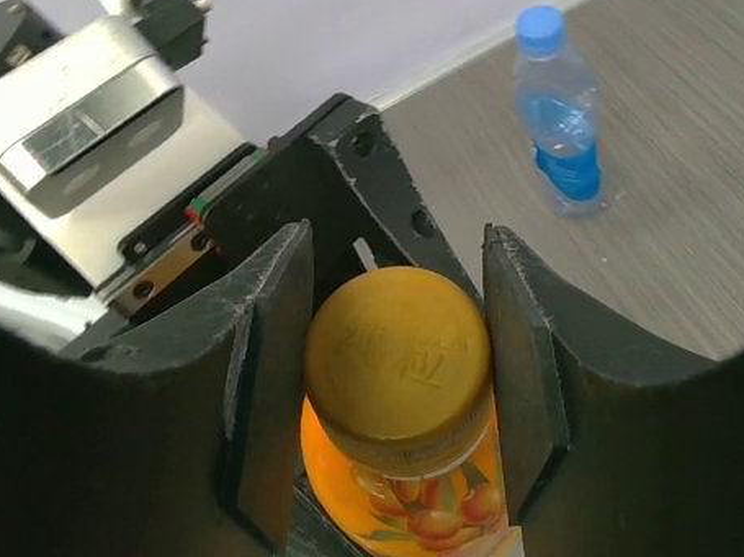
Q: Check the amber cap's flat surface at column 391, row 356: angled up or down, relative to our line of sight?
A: up
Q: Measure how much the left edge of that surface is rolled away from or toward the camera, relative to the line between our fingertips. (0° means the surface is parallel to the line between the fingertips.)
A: 6° away from the camera
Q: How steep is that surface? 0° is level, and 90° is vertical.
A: 13°
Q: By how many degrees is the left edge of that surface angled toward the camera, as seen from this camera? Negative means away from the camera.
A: -8
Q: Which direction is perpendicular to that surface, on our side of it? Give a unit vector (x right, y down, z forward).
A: (-0.15, -0.40, -0.90)
